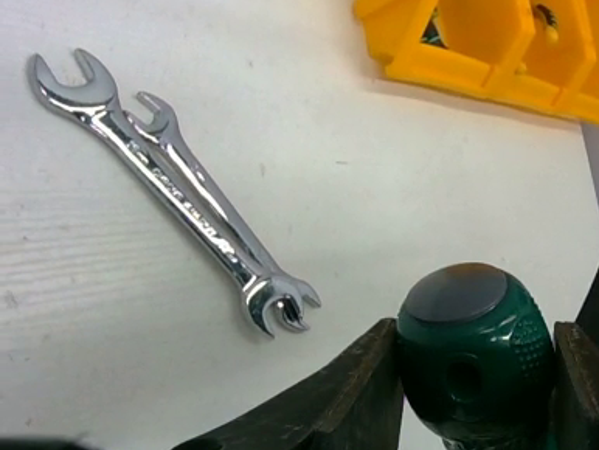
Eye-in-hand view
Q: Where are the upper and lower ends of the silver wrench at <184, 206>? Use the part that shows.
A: <42, 51> and <300, 333>
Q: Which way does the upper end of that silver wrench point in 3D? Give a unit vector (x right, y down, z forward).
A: (-0.60, -0.77, -0.22)
